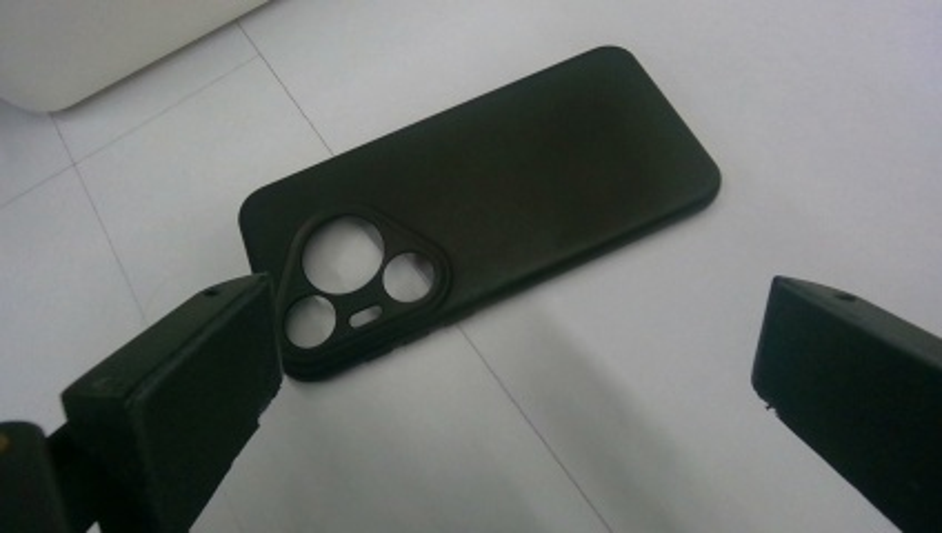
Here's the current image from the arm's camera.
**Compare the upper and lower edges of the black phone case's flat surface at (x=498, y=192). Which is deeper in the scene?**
the upper edge

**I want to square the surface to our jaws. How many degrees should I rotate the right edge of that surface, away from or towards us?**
turn it away from us by 5 degrees

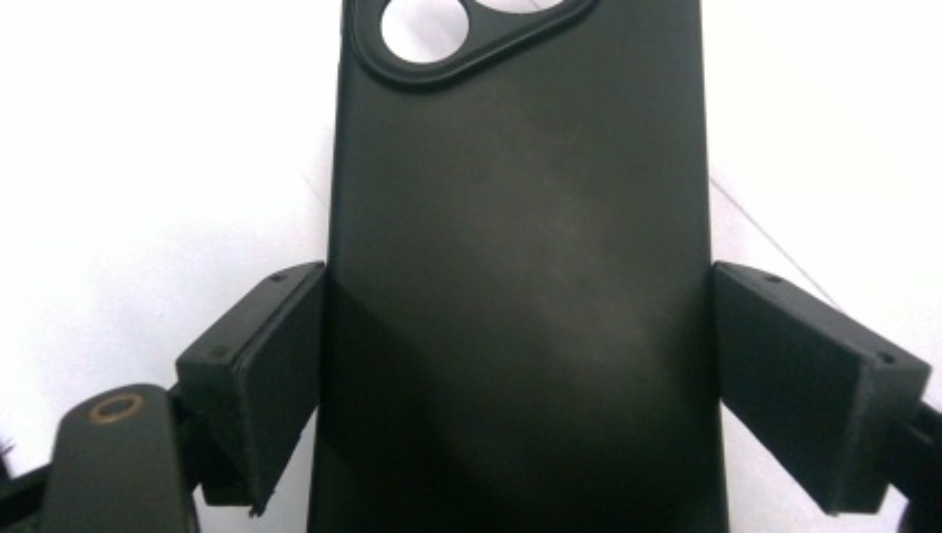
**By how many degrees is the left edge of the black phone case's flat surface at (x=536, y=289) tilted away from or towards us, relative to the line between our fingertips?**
0 degrees

